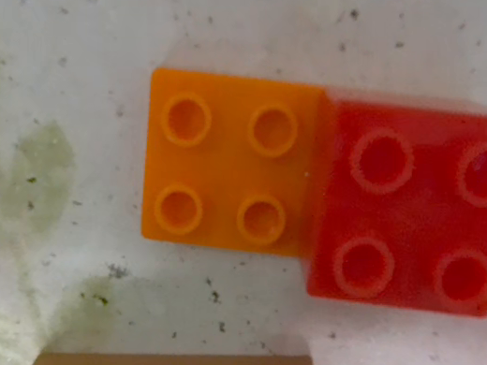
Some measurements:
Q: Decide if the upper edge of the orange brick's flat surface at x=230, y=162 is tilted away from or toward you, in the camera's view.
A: Toward
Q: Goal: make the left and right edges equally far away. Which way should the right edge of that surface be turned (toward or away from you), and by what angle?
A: Turn it away from me by 2 degrees
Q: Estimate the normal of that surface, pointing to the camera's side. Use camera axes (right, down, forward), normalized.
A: (-0.02, 0.19, -0.98)
